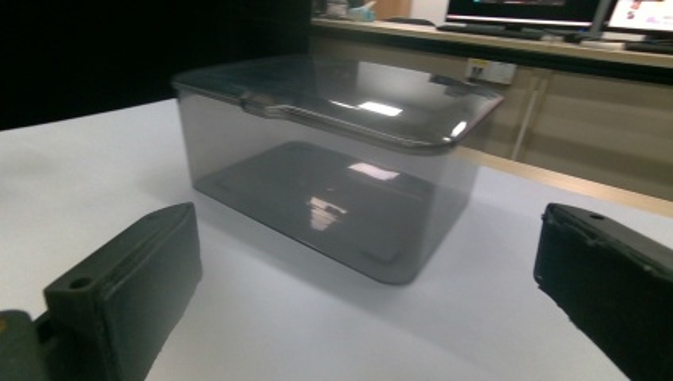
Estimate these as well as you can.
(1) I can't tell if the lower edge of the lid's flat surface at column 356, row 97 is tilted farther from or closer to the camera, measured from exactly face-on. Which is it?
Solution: closer
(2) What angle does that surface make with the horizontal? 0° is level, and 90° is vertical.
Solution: 1 degree
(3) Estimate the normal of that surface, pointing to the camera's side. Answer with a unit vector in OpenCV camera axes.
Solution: x=0.06, y=-0.86, z=-0.50
